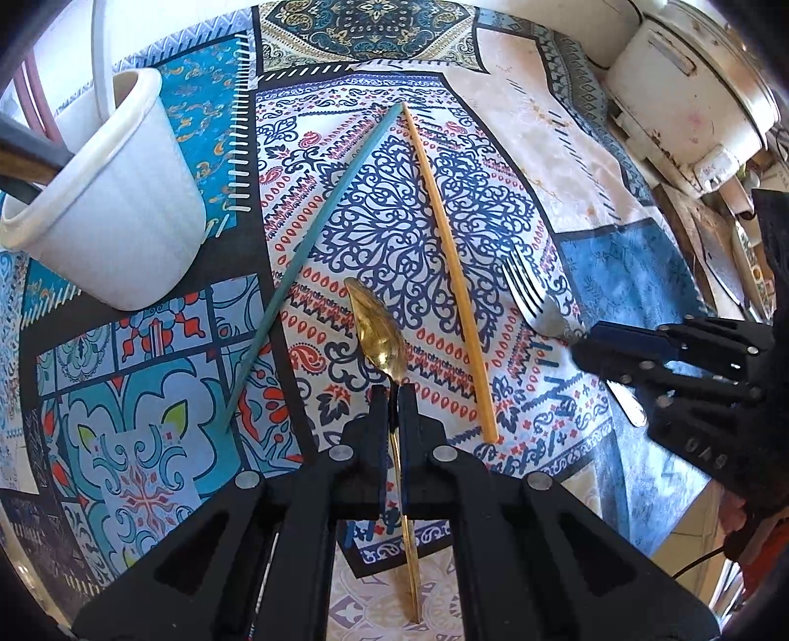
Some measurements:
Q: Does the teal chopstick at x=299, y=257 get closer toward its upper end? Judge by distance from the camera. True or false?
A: false
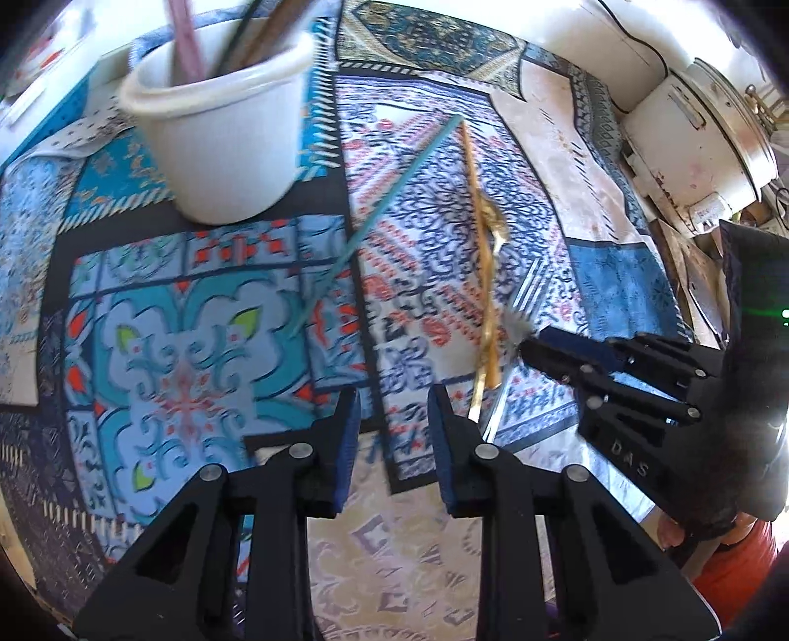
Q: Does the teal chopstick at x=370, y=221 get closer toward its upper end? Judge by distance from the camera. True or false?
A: false
